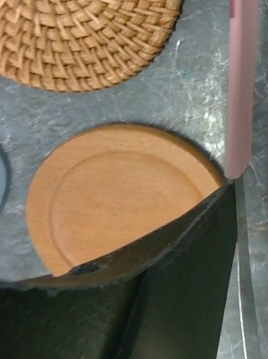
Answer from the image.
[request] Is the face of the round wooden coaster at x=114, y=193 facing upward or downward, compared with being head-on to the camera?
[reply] down
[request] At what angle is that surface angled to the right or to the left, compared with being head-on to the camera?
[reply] left by 24 degrees
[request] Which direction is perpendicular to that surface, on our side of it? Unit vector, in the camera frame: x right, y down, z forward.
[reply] x=-0.35, y=0.31, z=-0.88
